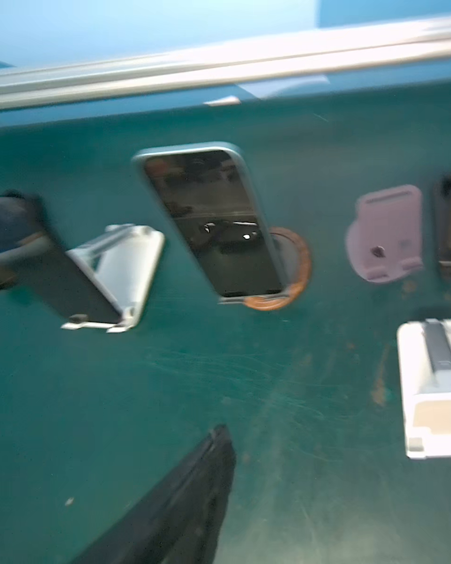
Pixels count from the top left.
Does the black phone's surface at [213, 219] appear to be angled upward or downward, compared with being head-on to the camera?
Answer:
Down
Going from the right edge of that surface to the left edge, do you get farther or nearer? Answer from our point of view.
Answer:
Farther
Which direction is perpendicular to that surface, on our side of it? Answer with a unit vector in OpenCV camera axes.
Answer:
(-0.24, 0.75, -0.62)
